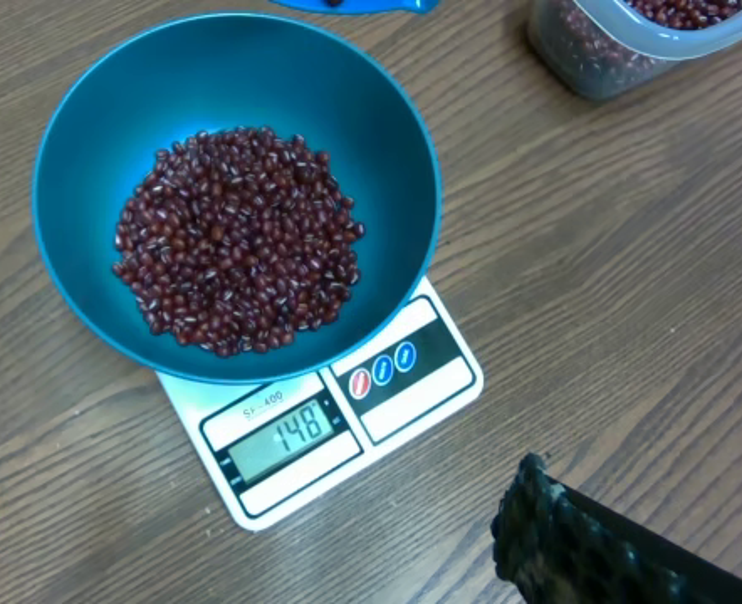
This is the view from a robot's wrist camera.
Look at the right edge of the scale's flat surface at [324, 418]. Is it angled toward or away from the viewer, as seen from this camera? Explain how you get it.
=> Normal (right, down, forward): [0.28, -0.19, -0.94]
Result: away
